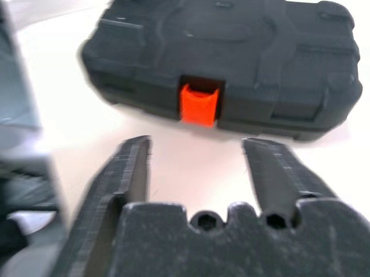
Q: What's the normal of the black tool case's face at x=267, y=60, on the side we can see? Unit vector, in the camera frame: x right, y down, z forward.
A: x=0.02, y=-0.44, z=-0.90
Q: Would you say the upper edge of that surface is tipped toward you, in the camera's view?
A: Nope.
